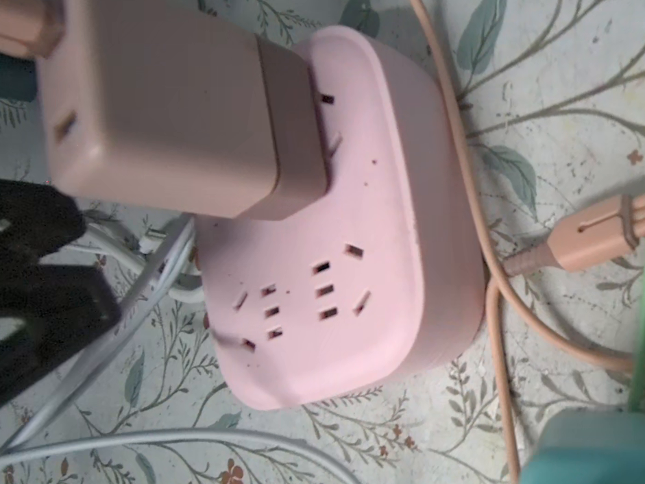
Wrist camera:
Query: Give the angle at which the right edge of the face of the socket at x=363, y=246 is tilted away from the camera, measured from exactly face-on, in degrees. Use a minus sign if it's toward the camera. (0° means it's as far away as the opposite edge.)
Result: -50
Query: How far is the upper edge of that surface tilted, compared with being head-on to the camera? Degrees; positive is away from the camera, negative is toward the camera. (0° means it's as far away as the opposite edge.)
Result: 5
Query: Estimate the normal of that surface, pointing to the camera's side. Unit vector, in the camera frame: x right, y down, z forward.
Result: (-0.80, -0.05, -0.59)
